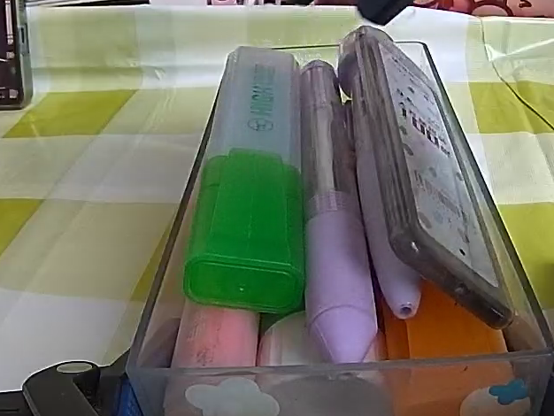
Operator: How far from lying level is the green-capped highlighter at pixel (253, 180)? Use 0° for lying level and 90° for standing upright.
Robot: 1 degree.
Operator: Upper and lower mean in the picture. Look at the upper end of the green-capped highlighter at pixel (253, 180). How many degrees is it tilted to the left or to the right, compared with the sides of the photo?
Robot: 5 degrees right.
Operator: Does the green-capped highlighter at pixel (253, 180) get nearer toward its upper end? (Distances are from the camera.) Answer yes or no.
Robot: No.
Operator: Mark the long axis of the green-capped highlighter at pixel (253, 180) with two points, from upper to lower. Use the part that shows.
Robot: (265, 49) and (242, 311)
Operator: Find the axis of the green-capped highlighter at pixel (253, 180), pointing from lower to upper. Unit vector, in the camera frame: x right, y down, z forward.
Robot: [0.01, -0.55, 0.83]
